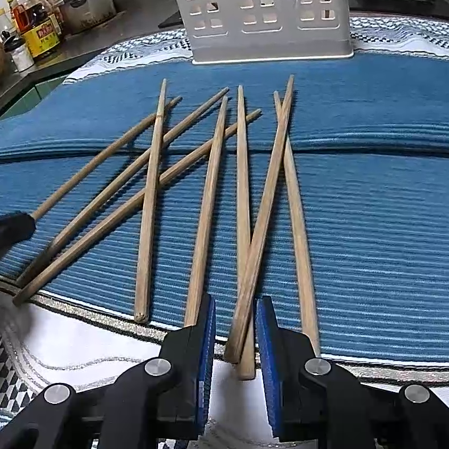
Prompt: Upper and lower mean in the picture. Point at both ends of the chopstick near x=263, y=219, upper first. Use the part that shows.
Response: x=292, y=75 and x=230, y=362

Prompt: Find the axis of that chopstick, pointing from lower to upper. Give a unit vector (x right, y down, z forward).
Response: [0.24, -0.80, 0.55]

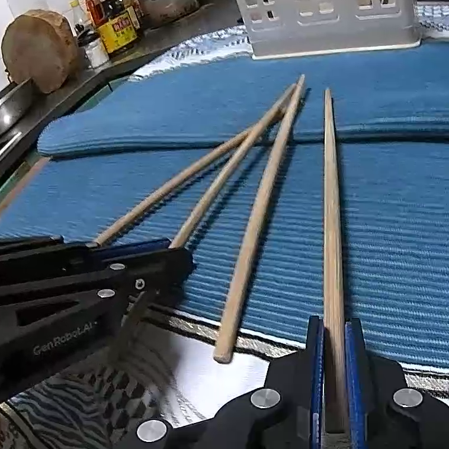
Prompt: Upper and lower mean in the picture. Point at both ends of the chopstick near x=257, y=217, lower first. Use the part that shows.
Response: x=219, y=362 and x=303, y=75

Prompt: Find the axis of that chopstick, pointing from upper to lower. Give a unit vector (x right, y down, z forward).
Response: [-0.27, 0.76, -0.59]

